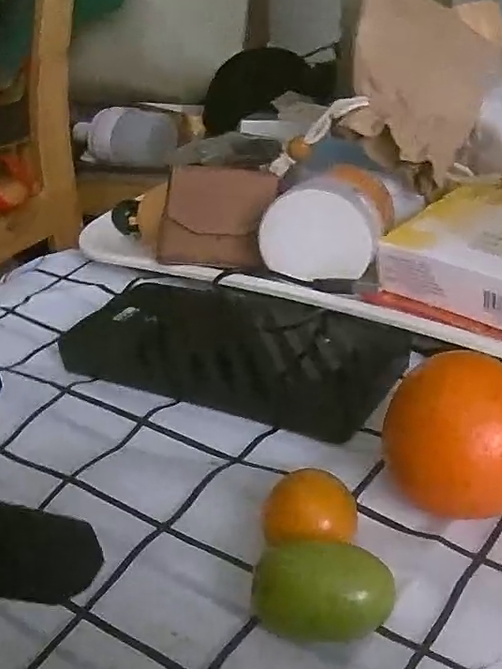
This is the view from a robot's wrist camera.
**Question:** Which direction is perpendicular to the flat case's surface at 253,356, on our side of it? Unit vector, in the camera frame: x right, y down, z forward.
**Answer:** [-0.12, -0.79, -0.60]

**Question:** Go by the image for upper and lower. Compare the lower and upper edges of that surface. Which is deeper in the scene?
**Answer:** upper

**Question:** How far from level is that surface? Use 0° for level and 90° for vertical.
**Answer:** 7 deg

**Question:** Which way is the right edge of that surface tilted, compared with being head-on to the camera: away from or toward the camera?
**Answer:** toward

